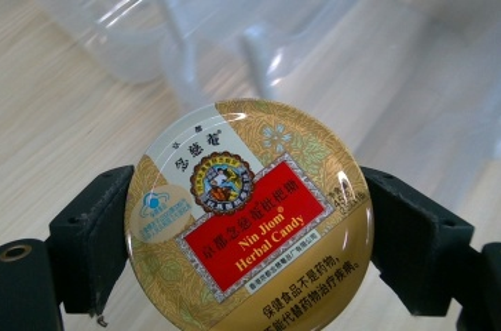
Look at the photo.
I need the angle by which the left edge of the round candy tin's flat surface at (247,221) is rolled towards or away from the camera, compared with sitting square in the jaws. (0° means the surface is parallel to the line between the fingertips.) 2 degrees away from the camera
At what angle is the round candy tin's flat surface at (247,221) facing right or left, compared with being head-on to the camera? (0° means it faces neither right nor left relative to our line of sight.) 4 degrees right
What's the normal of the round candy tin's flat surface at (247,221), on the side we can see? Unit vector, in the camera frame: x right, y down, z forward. [0.09, -0.17, -0.98]
